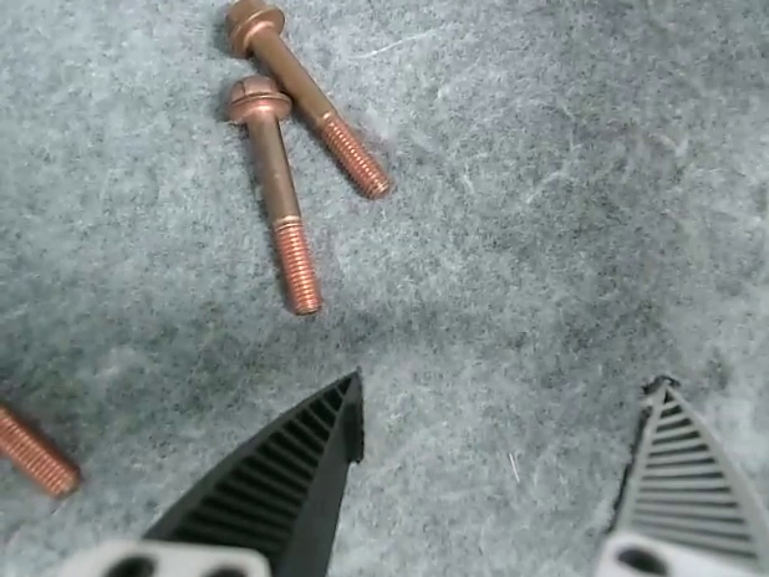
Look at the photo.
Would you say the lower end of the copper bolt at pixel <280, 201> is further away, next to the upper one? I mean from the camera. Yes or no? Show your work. Ends: lower <308, 314>; upper <250, 77>
Axis, upper to lower (right, down, forward): x=0.25, y=0.96, z=-0.11
Result: No
